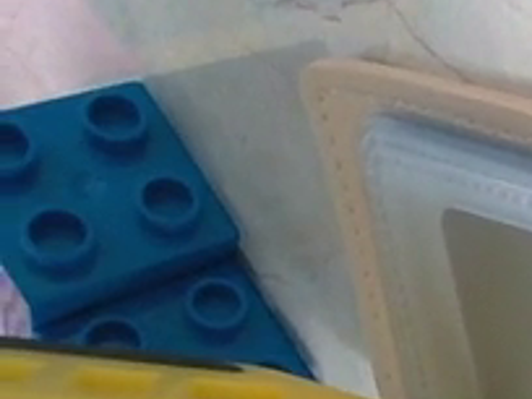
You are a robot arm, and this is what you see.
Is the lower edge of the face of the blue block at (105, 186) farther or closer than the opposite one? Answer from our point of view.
Closer.
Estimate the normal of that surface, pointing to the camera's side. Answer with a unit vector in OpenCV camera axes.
x=0.14, y=-0.43, z=-0.89
